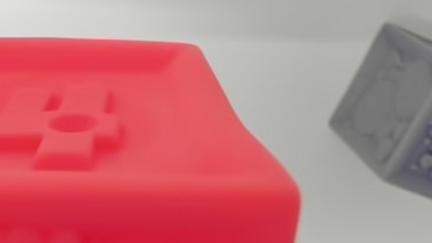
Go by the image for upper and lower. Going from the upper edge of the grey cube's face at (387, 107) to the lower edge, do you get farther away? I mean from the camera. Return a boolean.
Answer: false
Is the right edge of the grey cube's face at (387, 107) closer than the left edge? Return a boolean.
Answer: true
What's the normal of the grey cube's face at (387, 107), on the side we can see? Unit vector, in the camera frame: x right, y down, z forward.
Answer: [-0.88, -0.31, -0.36]
